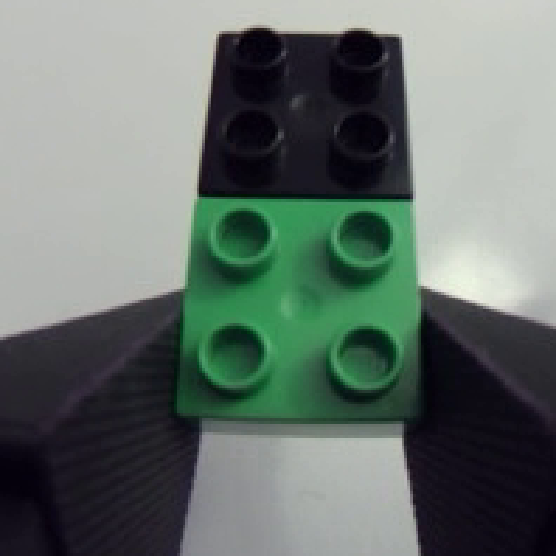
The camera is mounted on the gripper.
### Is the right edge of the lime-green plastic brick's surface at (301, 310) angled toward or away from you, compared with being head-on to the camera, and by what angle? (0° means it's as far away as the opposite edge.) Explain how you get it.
Normal (right, down, forward): [-0.04, -0.37, -0.93]
Result: 1 deg toward me

